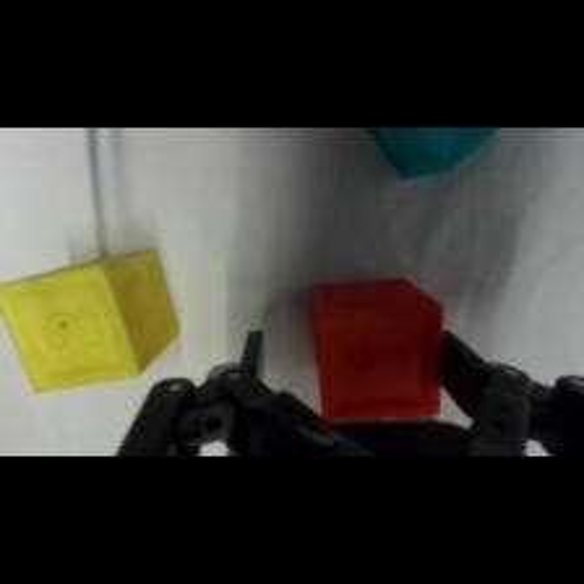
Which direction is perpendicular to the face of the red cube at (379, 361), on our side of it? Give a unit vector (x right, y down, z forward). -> [-0.04, 0.22, -0.98]
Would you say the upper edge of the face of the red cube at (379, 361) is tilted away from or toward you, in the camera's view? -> toward
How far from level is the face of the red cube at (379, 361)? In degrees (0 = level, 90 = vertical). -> 2°
